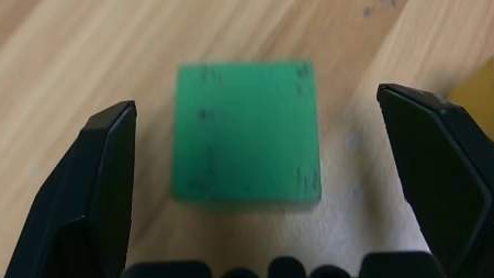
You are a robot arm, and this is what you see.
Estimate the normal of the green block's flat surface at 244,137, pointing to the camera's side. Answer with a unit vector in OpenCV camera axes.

x=-0.05, y=-0.23, z=-0.97

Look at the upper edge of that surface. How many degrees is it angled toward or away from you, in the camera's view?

Away by 13°

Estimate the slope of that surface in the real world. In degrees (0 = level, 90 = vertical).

2°

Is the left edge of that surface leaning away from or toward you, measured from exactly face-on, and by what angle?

Away by 3°

